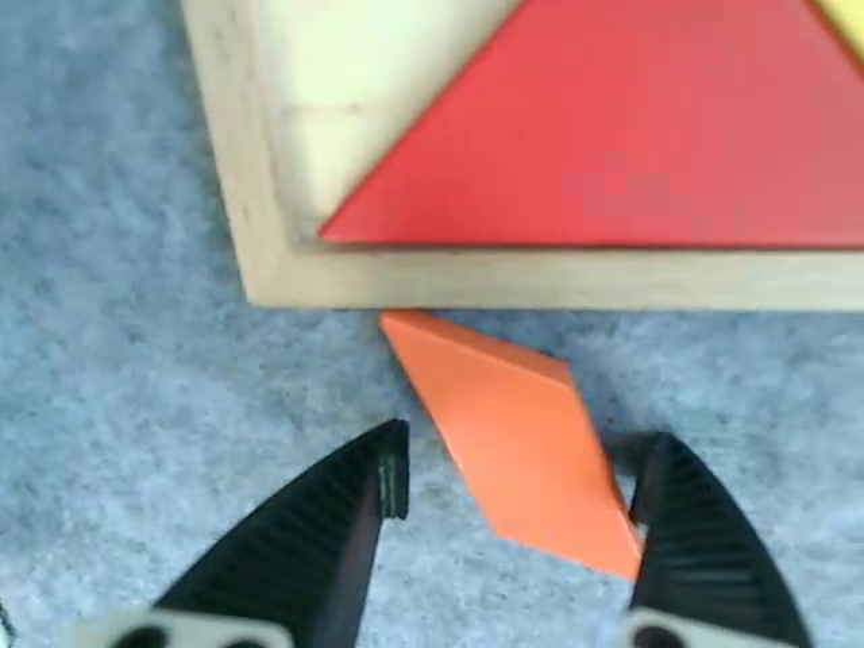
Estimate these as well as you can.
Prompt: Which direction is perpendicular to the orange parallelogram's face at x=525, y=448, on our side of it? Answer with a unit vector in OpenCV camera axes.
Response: (-0.23, 0.52, -0.82)

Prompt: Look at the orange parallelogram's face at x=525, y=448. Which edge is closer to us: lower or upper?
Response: The upper edge

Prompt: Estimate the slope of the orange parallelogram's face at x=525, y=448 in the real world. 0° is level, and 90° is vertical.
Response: 8°

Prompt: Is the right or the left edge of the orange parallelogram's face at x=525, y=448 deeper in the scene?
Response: The left edge

